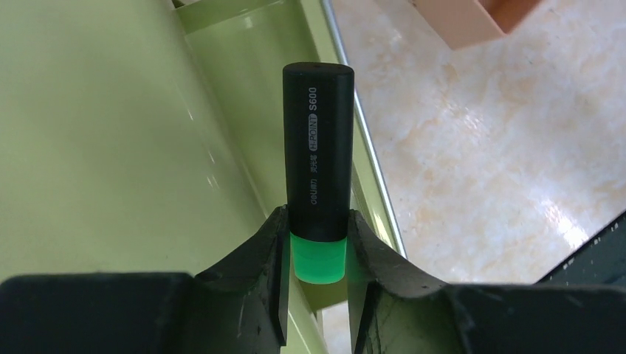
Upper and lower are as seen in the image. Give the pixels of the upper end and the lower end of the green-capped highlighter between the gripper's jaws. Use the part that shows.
(x=316, y=62) and (x=316, y=283)
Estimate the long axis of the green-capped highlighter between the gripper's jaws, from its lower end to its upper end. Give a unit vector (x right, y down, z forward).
x=-0.01, y=-0.89, z=-0.45
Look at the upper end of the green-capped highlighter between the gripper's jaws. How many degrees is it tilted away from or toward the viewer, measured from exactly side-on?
toward the viewer by 29°
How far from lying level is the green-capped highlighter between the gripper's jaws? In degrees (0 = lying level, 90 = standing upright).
12°
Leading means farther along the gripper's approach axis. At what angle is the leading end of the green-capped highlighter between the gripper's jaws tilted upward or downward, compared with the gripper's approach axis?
upward by 67°
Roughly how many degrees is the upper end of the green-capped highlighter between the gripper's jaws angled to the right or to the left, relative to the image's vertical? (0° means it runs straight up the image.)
0°
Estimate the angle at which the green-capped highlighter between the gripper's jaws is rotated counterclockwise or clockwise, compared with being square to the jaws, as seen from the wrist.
0°
